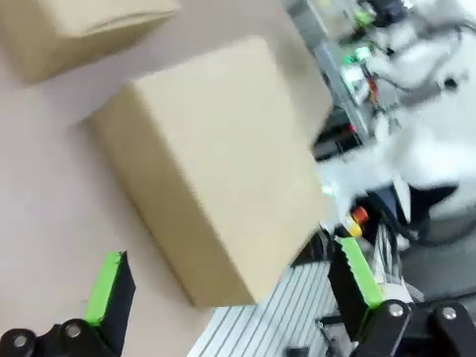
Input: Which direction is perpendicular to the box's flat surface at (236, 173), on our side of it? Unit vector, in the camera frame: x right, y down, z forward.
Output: [0.77, -0.24, -0.60]
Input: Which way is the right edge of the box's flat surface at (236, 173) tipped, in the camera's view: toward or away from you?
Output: Away from me
